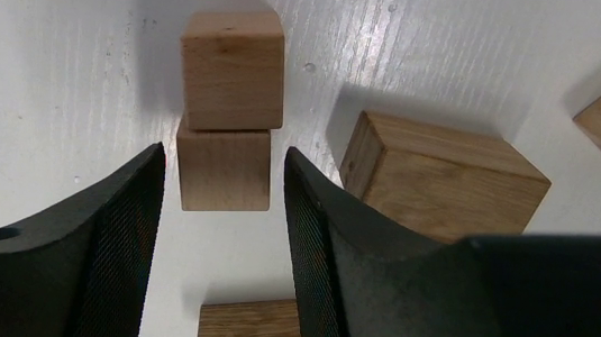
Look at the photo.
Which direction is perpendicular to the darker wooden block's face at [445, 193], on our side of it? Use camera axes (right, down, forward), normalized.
(0.11, 0.53, -0.84)
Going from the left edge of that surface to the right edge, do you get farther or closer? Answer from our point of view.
farther
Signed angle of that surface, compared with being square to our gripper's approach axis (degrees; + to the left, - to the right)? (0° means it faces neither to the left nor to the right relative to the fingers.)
0
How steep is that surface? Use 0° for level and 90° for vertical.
1°
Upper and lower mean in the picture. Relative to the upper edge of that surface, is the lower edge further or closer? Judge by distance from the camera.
further
